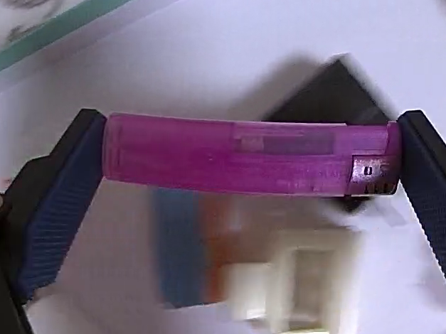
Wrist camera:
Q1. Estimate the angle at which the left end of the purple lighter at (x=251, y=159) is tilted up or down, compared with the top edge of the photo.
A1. 4° up

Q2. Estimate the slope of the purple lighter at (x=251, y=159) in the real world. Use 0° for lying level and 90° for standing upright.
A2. 6°

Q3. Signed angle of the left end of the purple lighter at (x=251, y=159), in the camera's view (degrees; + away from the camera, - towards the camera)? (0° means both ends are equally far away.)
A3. 9

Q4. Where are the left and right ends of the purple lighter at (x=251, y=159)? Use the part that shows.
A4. (x=103, y=141) and (x=400, y=163)

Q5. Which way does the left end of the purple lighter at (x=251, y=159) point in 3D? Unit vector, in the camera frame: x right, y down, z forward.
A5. (-0.98, -0.09, 0.20)

